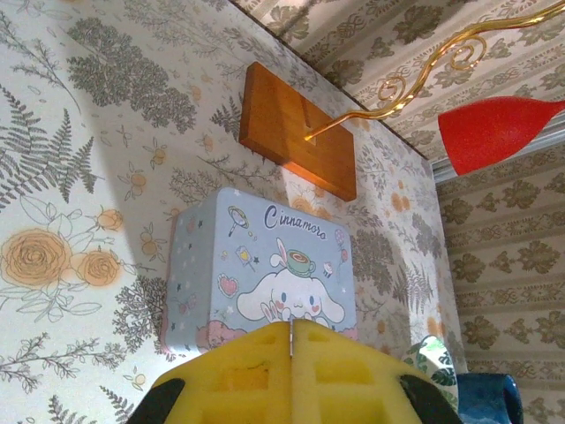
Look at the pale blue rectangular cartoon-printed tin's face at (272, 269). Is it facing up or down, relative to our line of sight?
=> Up
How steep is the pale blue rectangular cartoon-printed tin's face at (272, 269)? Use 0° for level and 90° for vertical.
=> 1°
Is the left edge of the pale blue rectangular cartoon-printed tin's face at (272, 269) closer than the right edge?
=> Yes
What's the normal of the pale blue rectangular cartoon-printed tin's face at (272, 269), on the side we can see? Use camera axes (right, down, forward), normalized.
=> [0.69, -0.25, -0.68]
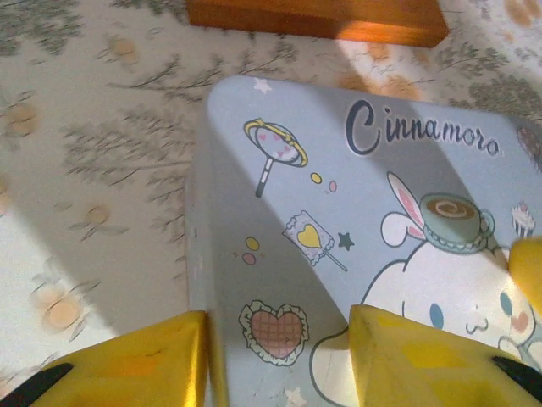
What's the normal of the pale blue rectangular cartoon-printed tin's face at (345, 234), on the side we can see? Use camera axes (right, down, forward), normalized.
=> [0.34, -0.30, -0.89]
